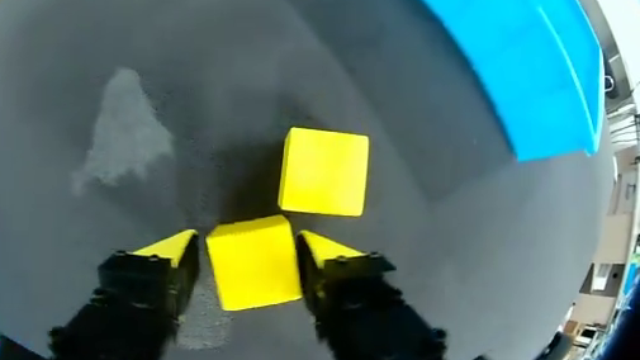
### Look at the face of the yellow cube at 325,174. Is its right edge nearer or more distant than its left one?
more distant

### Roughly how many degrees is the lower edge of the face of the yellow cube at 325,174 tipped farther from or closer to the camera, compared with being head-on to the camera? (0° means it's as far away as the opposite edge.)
1 deg closer

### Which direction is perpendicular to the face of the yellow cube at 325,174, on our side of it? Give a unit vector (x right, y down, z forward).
[0.23, 0.00, -0.97]

